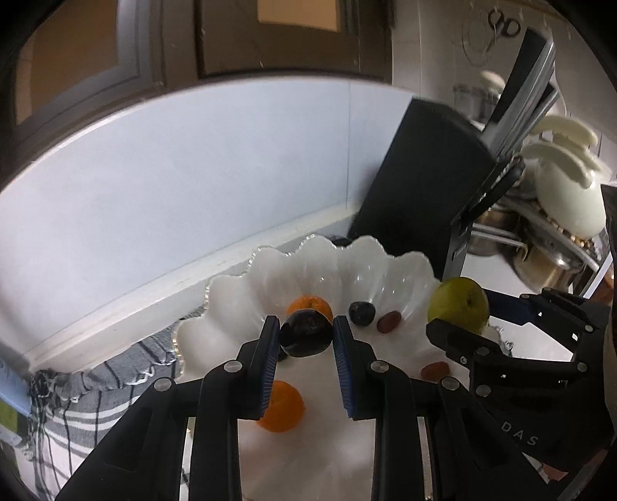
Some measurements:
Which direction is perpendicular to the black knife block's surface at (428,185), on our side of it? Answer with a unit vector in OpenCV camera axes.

[-0.82, 0.35, -0.44]

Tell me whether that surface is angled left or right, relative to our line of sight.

Left.

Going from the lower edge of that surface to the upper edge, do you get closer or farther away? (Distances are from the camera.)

Closer.

